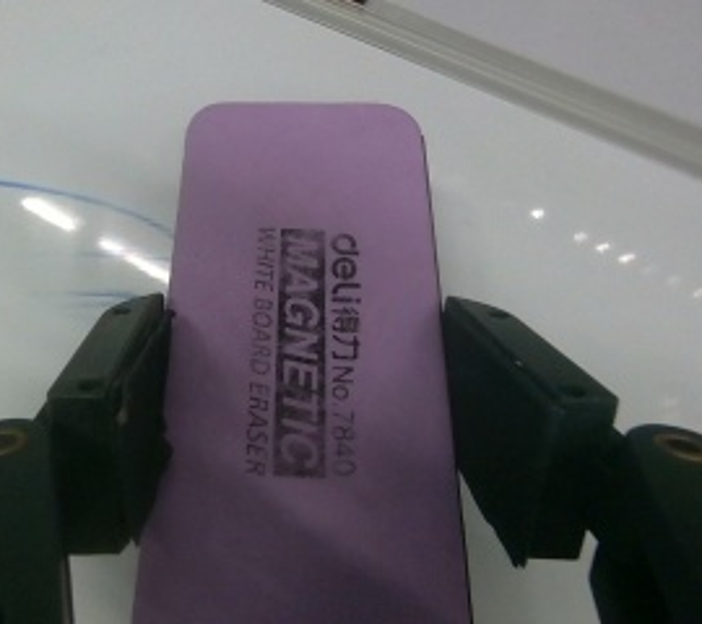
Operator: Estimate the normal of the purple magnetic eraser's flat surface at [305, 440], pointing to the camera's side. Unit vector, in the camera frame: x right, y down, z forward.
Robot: (0.12, -0.36, -0.93)
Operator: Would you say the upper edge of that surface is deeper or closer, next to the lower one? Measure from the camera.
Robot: Deeper.
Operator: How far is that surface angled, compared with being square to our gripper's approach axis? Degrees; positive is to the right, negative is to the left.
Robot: -4
